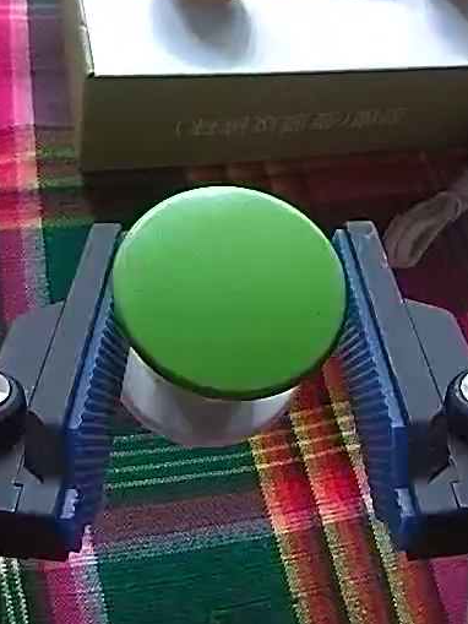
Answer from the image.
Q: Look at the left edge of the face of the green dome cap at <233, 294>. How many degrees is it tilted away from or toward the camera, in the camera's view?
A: 9° toward the camera
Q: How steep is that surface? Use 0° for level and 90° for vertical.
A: 4°
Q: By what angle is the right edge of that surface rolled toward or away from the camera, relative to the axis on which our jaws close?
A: 8° away from the camera
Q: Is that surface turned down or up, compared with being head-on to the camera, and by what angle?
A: 26° up
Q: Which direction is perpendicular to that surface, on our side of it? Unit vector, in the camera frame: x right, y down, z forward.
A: (0.15, -0.41, -0.90)
